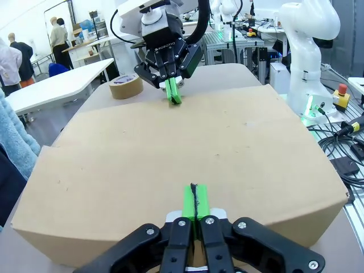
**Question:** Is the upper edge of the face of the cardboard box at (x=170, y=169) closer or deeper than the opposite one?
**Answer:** deeper

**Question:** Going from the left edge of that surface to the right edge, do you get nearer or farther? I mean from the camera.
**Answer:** nearer

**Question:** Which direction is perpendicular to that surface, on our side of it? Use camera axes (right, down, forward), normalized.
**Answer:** x=-0.14, y=-0.80, z=-0.58

